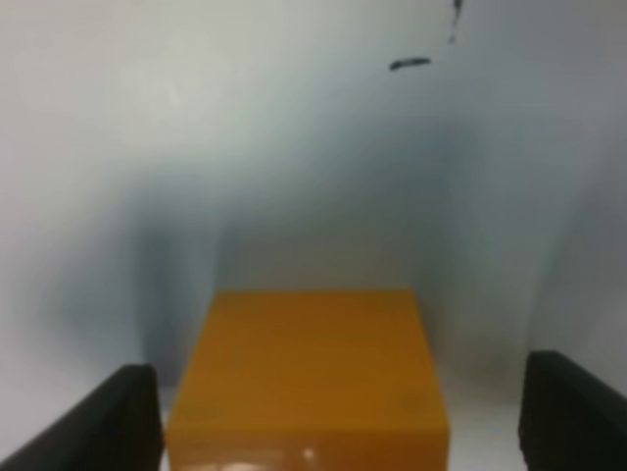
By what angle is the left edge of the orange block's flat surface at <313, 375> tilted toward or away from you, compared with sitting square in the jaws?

away from me by 1°

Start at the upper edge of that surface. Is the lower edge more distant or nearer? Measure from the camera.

nearer

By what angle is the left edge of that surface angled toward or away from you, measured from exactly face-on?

away from me by 2°

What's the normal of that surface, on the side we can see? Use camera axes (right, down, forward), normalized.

x=-0.02, y=-0.92, z=-0.39

